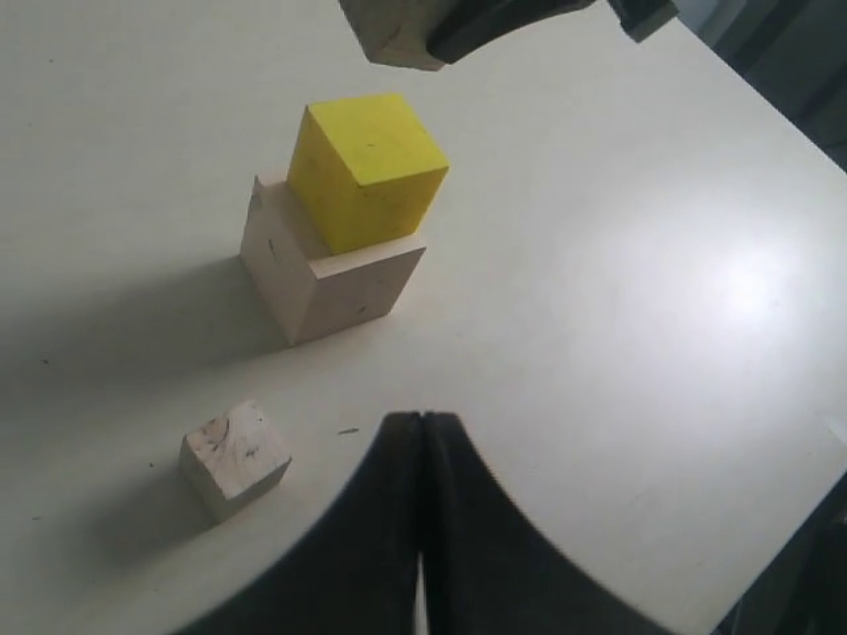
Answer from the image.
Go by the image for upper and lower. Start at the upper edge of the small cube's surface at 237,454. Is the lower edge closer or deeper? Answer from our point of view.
Closer.
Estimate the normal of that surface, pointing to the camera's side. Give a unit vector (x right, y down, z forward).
x=0.34, y=-0.53, z=-0.78
